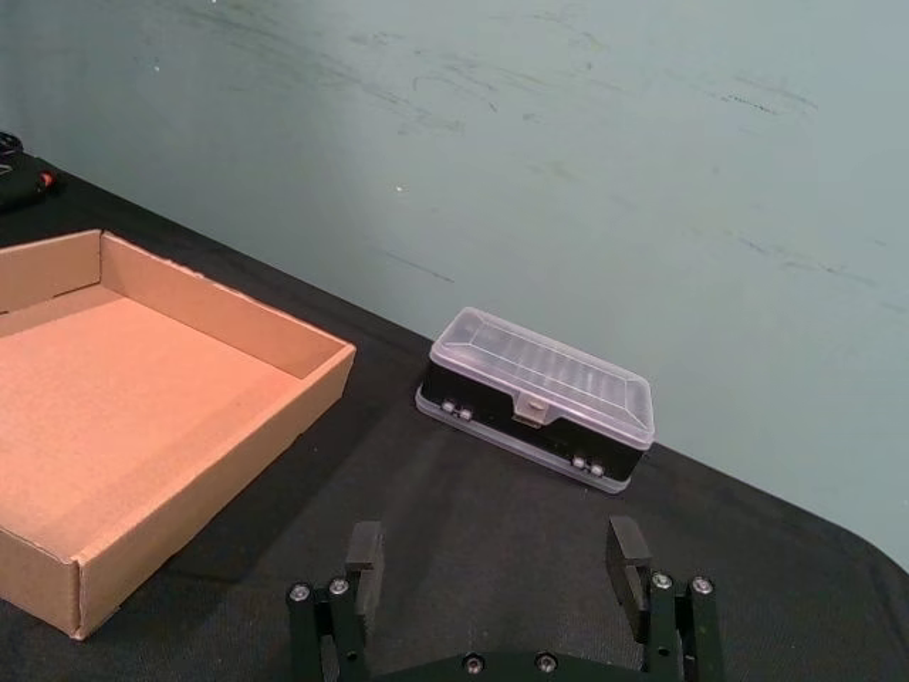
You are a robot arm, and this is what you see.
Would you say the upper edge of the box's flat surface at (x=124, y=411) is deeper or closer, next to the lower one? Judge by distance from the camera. Deeper.
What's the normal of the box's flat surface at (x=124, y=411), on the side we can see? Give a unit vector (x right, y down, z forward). [0.31, -0.85, -0.43]
